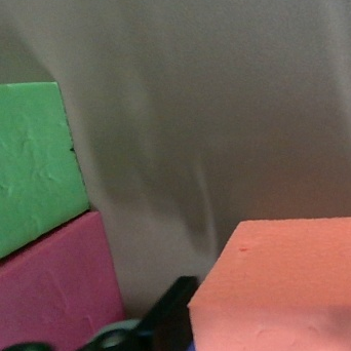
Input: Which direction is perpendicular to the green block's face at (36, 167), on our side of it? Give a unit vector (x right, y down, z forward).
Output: (0.88, -0.06, -0.47)
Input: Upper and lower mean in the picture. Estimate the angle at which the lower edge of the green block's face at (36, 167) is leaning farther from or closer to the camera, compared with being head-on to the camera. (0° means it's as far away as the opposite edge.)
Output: Closer to the camera by 5°.
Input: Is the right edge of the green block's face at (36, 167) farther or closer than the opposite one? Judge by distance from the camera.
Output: Farther.
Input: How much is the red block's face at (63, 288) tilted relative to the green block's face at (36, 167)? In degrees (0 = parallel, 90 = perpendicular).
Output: 2°.
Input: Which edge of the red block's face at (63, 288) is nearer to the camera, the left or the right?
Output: The left edge.
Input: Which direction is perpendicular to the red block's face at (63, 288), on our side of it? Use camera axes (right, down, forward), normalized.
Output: (0.87, -0.04, -0.50)
